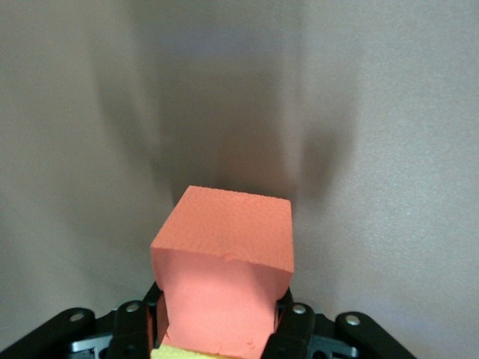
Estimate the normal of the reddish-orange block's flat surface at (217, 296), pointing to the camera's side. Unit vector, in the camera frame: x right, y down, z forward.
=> x=-0.12, y=0.41, z=-0.90
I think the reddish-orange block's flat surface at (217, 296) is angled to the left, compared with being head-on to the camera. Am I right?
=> yes
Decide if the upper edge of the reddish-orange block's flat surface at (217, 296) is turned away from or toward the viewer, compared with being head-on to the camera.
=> toward
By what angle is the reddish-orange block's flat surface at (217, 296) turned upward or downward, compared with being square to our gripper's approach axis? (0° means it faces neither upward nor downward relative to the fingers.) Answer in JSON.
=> {"direction": "down", "degrees": 20}
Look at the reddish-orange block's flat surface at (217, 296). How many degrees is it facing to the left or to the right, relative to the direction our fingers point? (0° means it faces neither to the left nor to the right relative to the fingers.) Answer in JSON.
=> {"direction": "left", "degrees": 7}
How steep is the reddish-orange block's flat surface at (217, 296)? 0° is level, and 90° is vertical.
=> 9°
